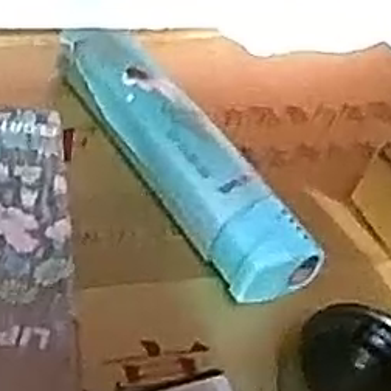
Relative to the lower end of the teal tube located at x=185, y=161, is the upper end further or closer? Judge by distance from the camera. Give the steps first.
Ends: upper x=75, y=27; lower x=289, y=299
Axis, lower to upper (right, down, forward): x=-0.51, y=-0.67, z=0.54
Result: further
